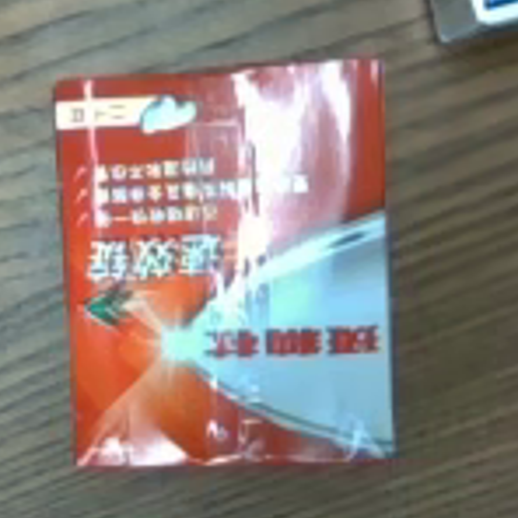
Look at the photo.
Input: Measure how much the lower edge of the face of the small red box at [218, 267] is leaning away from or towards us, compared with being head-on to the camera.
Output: away by 5 degrees
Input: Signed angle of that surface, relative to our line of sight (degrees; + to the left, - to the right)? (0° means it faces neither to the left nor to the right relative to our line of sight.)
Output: -3
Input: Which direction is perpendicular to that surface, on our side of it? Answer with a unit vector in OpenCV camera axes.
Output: [0.08, 0.08, -0.99]
